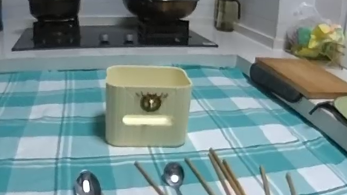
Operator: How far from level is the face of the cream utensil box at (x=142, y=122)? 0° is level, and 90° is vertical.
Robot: 90 degrees.
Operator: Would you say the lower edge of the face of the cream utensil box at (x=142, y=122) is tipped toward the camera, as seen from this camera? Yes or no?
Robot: No.
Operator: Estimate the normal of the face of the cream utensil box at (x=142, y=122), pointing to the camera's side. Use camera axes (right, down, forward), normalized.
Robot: (0.17, 0.37, -0.91)
